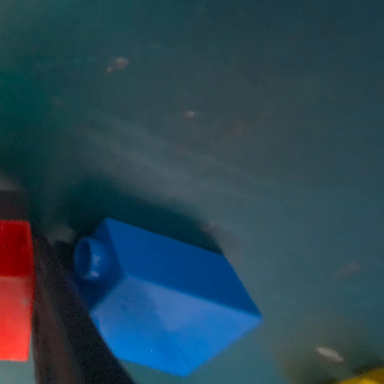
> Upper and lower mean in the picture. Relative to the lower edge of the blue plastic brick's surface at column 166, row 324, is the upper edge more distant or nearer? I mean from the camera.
nearer
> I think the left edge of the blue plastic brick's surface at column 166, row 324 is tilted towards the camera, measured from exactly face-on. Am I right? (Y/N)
Y
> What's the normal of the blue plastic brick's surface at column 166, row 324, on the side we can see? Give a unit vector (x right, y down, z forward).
(0.41, 0.64, -0.64)
